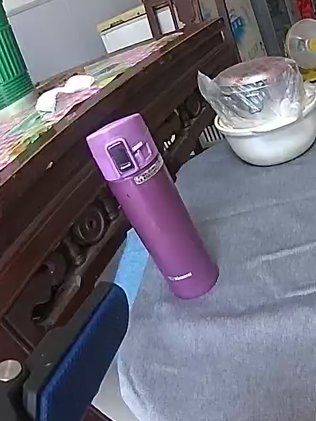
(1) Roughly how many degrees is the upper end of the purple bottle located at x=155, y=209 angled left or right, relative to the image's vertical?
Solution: left by 28°
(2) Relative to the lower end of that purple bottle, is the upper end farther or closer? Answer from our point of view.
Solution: closer
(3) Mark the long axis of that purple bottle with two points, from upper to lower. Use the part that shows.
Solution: x=112, y=122 and x=203, y=294
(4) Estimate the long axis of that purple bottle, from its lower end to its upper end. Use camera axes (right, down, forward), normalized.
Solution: [-0.41, -0.77, -0.48]
